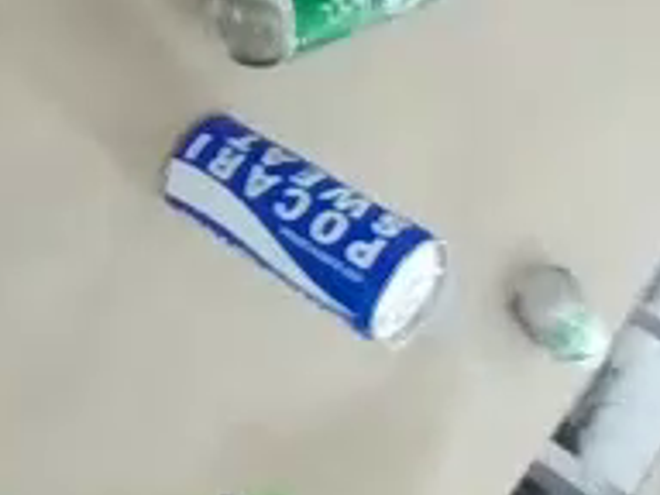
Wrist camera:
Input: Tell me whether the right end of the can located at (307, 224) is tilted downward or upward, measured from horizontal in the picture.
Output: down
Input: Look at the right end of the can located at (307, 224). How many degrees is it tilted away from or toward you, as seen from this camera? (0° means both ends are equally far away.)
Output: toward by 32°
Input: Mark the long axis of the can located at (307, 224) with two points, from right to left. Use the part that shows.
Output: (435, 307) and (178, 144)
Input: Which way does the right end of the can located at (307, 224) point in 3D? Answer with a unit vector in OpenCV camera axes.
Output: x=0.73, y=0.46, z=-0.51
